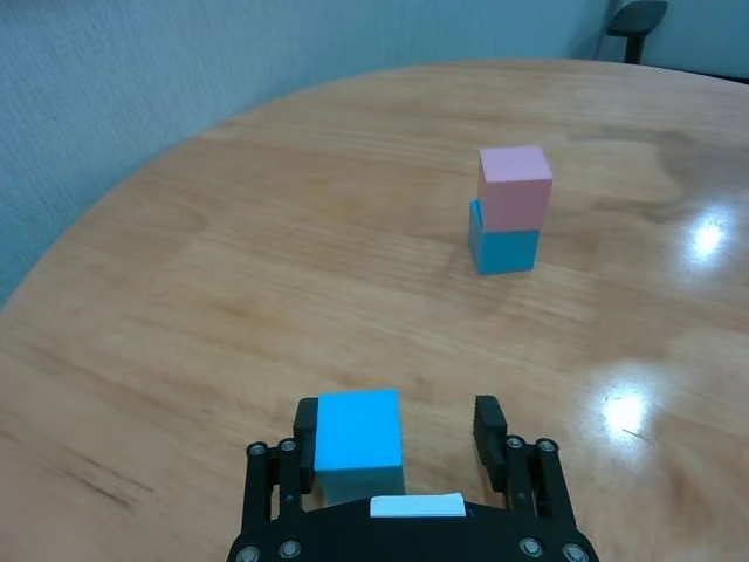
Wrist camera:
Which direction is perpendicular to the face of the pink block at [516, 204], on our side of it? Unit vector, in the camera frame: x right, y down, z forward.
x=-0.02, y=0.71, z=-0.70

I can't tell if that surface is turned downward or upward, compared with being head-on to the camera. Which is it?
downward

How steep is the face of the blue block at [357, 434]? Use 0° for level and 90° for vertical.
2°

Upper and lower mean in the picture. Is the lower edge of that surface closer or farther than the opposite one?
closer

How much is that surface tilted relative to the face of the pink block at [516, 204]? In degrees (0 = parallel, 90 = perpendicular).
87°

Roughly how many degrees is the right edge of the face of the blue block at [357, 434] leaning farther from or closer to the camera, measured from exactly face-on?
8° closer to the camera

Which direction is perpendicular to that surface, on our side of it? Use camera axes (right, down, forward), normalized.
x=-0.09, y=-0.74, z=-0.67

